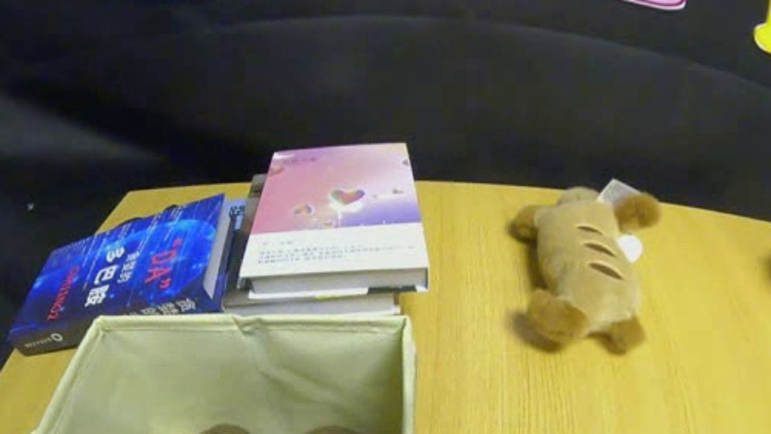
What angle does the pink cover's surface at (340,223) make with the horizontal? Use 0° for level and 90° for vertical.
3 degrees
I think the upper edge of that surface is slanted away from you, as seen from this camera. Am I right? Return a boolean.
true
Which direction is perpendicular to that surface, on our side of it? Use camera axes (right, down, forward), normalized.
(-0.04, -0.81, -0.59)
